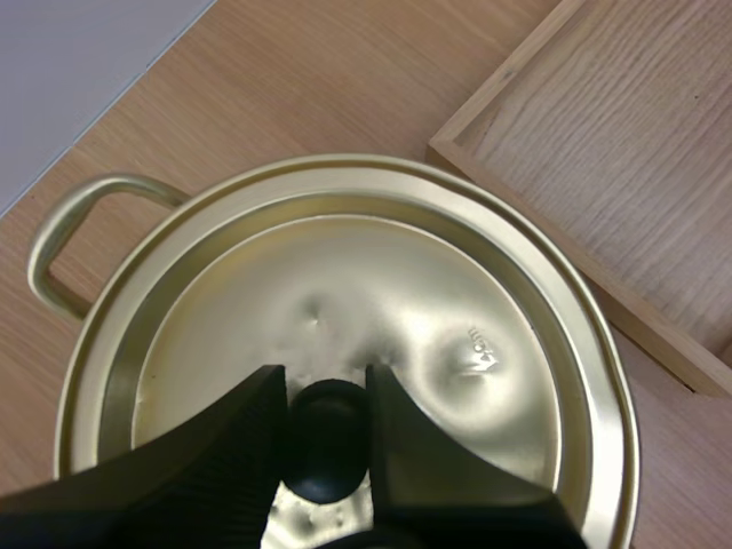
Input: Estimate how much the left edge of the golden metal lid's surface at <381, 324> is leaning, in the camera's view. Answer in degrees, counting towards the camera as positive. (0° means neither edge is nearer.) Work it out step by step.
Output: Normal (right, down, forward): (-0.12, -0.09, -0.99)
Result: -5
